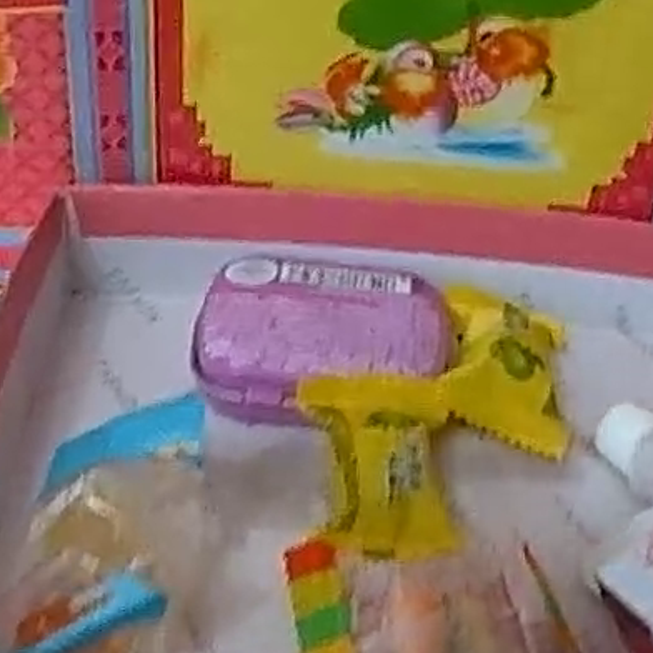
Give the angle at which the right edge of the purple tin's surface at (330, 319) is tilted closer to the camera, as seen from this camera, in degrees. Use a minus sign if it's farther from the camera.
-7

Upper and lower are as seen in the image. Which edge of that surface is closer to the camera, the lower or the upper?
the lower edge

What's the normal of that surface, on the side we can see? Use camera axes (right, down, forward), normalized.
(0.08, -0.77, -0.63)

